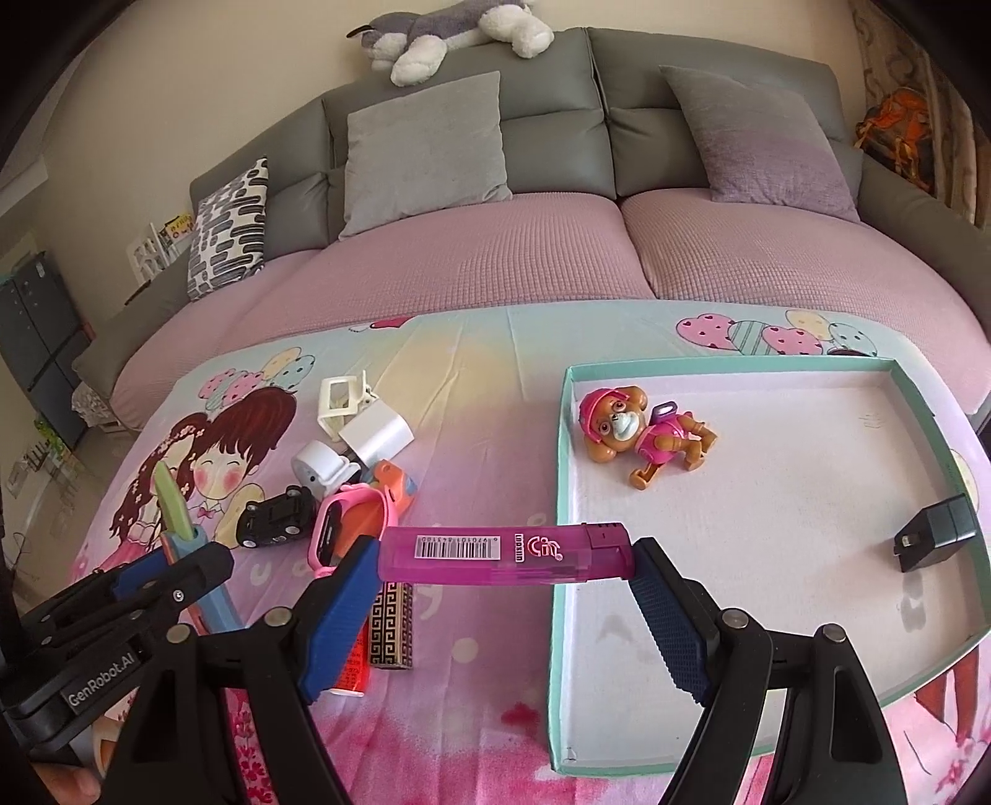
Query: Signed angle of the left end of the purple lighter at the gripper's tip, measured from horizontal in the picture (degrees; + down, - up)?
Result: 2
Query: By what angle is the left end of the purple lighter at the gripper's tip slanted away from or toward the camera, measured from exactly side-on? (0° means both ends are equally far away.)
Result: toward by 2°
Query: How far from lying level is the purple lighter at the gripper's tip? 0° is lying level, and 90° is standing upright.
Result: 13°
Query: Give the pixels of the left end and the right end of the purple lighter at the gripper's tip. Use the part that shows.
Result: (378,557) and (632,548)
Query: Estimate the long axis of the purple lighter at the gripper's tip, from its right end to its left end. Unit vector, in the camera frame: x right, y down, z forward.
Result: x=-1.00, y=0.02, z=-0.01
